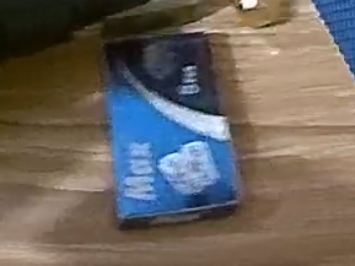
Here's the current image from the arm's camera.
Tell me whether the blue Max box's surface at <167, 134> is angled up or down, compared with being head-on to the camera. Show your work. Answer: Normal (right, down, forward): x=0.12, y=-0.37, z=-0.92
Result: Up.
